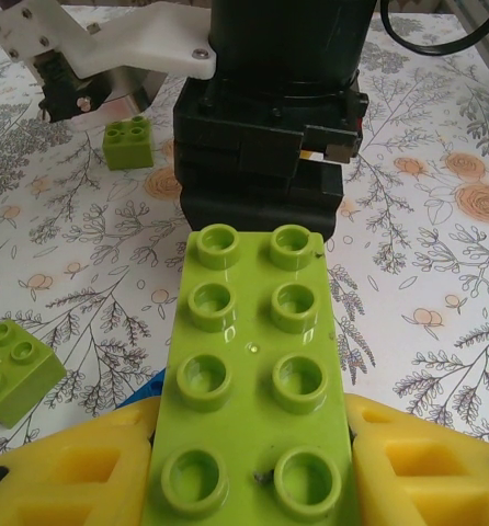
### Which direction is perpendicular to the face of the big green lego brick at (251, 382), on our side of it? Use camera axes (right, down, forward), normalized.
[-0.03, -0.68, -0.73]

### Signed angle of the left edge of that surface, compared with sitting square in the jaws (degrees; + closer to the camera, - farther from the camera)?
0

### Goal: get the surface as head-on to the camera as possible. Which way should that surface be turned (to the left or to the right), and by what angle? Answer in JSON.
{"turn": "right", "degrees": 1}

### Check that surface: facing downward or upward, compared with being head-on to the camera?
Up

